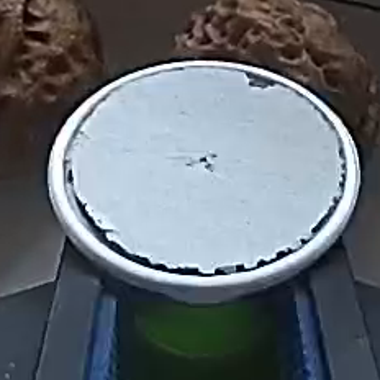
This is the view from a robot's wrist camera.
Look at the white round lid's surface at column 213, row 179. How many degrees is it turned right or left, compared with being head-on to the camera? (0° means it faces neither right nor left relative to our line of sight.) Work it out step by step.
Normal (right, down, forward): [0.00, -0.58, -0.82]
Result: Right by 1 deg.
